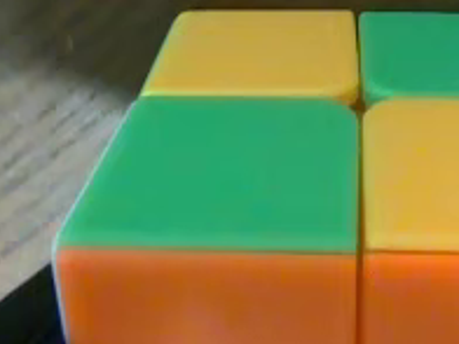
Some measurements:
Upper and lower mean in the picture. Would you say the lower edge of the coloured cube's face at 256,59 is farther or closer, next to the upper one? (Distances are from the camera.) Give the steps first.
Normal (right, down, forward): (-0.06, -0.84, -0.54)
Result: Closer.
